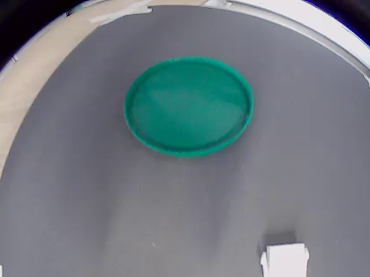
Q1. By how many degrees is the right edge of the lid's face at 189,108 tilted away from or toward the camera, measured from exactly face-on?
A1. toward the camera by 1°

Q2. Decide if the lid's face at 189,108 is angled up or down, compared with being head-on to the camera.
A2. up

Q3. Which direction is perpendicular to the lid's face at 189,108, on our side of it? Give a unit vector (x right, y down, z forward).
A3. [-0.04, -0.36, -0.93]

